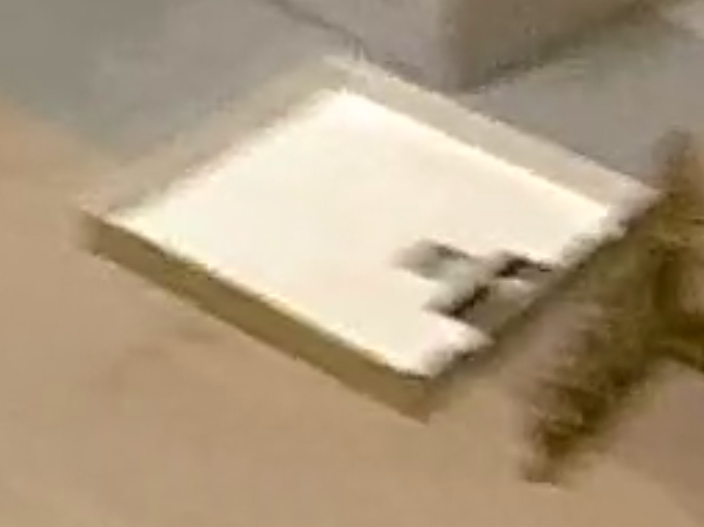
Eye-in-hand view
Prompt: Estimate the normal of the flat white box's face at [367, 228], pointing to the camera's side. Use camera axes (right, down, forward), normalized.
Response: x=0.03, y=-0.83, z=-0.56

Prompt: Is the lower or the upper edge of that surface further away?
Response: upper

